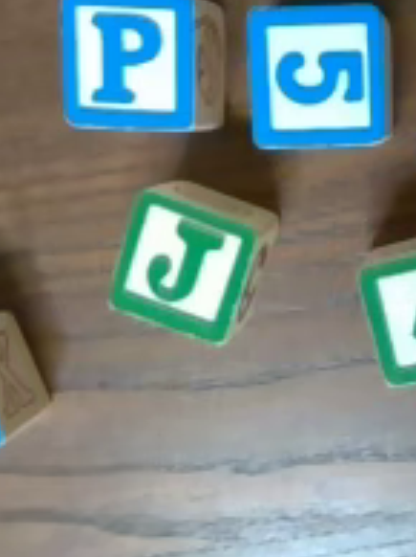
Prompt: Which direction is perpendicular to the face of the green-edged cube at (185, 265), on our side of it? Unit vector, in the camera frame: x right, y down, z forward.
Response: (-0.25, 0.17, -0.95)

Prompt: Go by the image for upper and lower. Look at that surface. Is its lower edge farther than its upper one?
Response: Yes

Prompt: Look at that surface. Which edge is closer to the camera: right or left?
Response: Right

